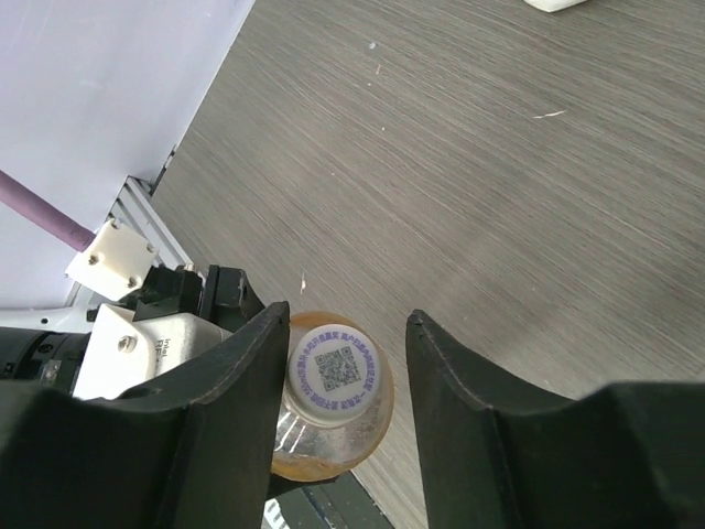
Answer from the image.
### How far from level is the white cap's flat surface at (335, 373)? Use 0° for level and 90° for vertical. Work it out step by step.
Normal (right, down, forward): x=0.13, y=-0.35, z=-0.93
Up: x=-0.54, y=-0.09, z=-0.84
Result: 42 degrees

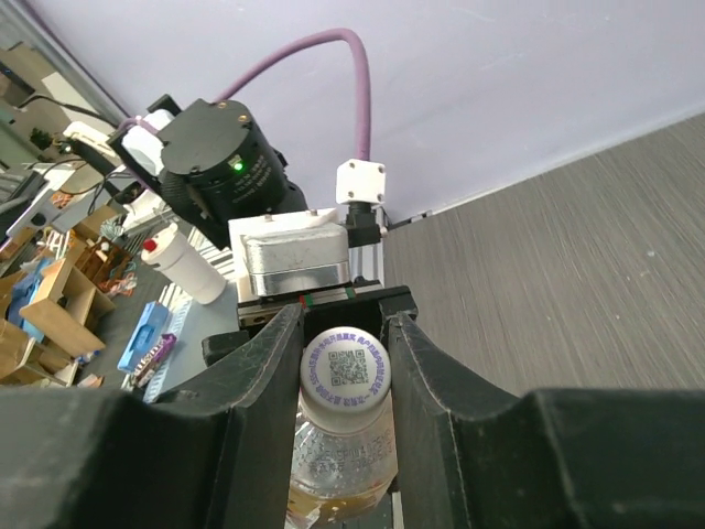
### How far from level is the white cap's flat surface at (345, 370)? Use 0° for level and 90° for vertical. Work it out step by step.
Normal (right, down, forward): x=0.07, y=-0.54, z=-0.84
Up: x=-0.46, y=-0.62, z=-0.63
Result: 33 degrees

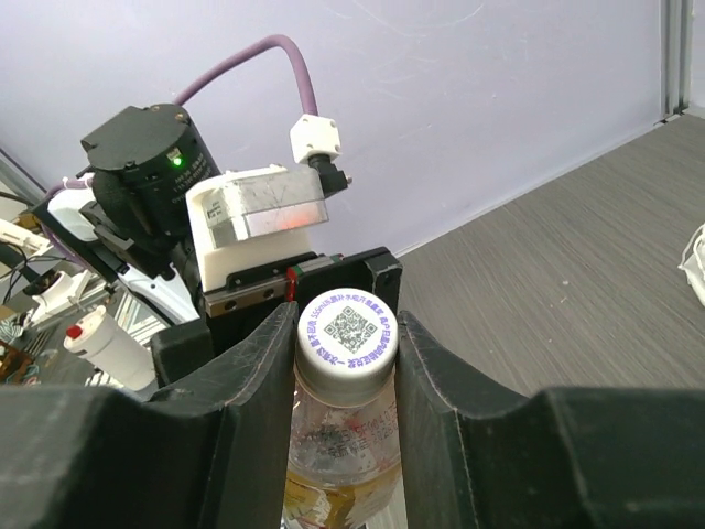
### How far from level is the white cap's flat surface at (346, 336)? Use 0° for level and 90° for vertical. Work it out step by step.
Normal (right, down, forward): x=0.06, y=-0.63, z=-0.77
Up: x=-0.43, y=-0.69, z=-0.59
Result: 30 degrees

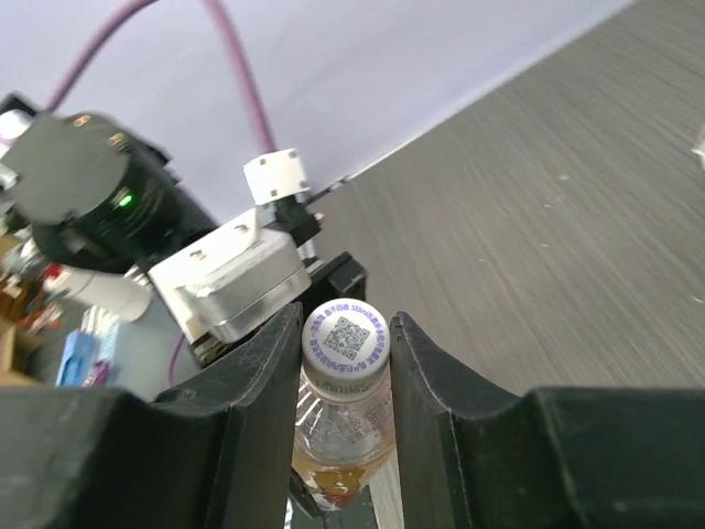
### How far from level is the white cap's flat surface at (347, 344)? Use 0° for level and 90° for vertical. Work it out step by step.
Normal (right, down, forward): x=0.03, y=-0.45, z=-0.89
Up: x=-0.49, y=-0.48, z=-0.73
Result: 32 degrees

